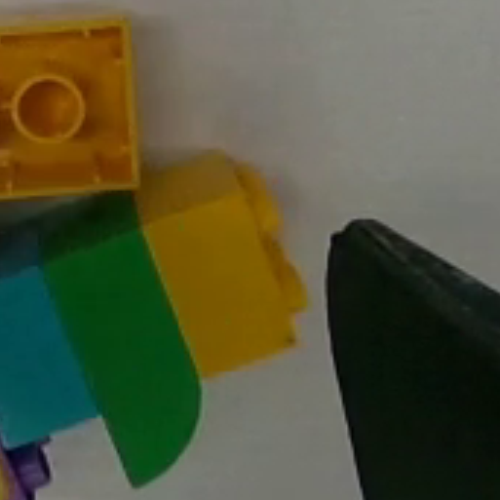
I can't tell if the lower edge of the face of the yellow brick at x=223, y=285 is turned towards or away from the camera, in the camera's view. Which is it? away
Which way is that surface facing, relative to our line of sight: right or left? right
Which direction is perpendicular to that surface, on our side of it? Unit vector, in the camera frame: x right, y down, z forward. x=0.19, y=0.29, z=-0.94
